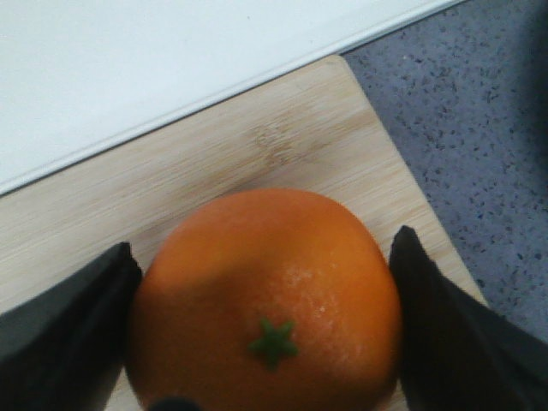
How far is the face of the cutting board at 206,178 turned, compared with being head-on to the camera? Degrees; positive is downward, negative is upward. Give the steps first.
Normal (right, down, forward): (0.04, -0.20, -0.98)
Result: -15

